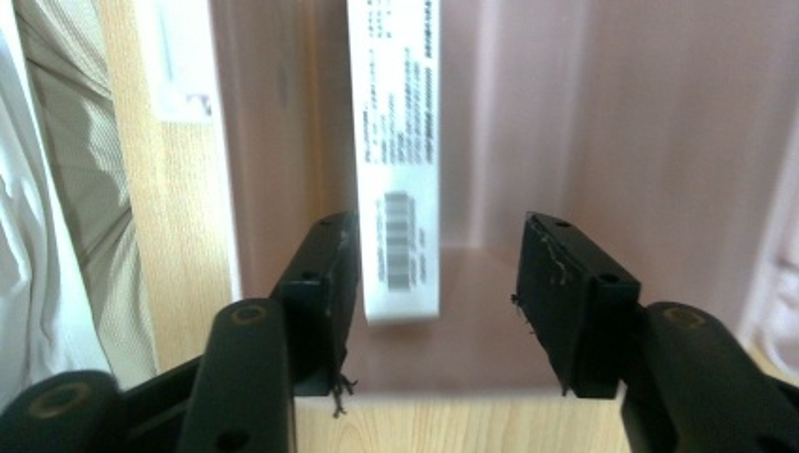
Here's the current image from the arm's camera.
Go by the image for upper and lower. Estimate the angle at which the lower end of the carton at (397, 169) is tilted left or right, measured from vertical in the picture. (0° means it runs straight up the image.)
0 degrees.
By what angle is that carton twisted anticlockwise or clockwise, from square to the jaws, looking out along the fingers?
1 degree anticlockwise.
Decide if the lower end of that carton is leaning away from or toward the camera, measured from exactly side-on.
Away from the camera.
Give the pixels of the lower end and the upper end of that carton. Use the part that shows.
(398, 323) and (395, 0)
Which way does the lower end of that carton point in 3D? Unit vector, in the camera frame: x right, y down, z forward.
x=0.01, y=0.96, z=0.28
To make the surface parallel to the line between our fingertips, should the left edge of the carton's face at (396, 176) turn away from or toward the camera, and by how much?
Turn it 2 degrees away from the camera.
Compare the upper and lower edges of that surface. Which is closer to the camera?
The upper edge.
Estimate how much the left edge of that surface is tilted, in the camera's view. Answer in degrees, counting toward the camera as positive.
2
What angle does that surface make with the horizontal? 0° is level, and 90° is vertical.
1 degree.
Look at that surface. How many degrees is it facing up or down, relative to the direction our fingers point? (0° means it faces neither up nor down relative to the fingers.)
2 degrees up.
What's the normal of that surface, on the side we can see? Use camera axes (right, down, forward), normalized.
x=0.03, y=0.28, z=-0.96
